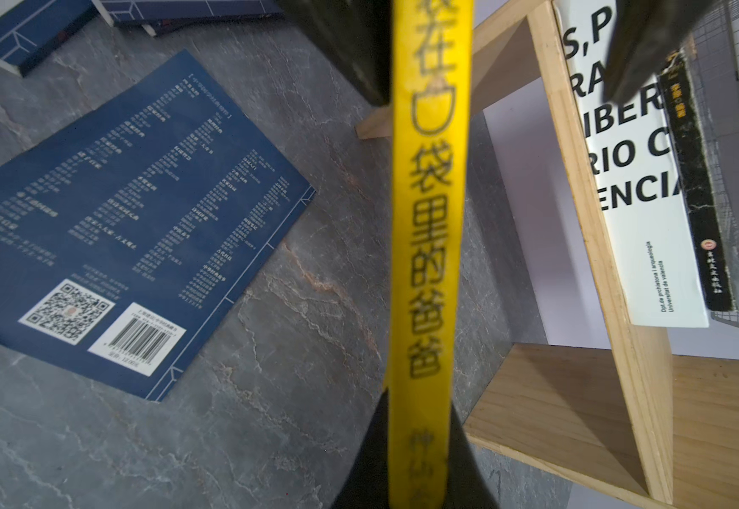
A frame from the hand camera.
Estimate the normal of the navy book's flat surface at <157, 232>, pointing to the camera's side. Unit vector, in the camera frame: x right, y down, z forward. x=0.62, y=-0.10, z=-0.78
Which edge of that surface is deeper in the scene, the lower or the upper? The upper edge
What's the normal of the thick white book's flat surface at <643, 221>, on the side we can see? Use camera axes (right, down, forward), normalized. x=-0.70, y=0.33, z=-0.64
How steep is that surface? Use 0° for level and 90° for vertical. 87°
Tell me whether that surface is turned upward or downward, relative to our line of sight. Downward
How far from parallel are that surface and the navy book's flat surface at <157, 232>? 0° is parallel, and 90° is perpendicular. 88°
